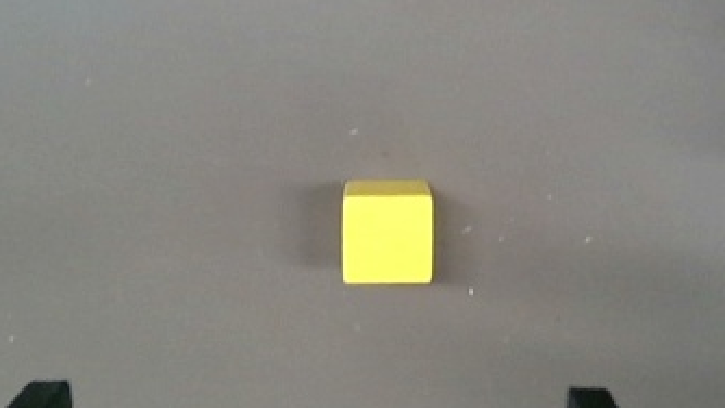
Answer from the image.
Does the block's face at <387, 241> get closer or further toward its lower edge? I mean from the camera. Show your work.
Normal (right, down, forward): [-0.02, 0.20, -0.98]
Result: further
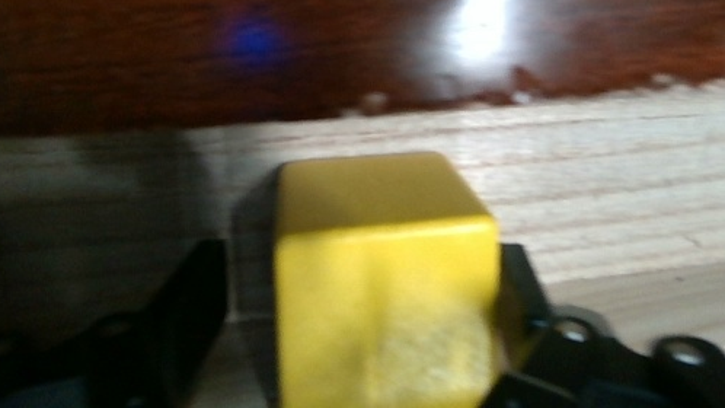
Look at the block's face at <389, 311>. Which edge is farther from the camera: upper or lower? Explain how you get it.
Normal (right, down, forward): [0.12, 0.36, -0.93]
Result: the lower edge
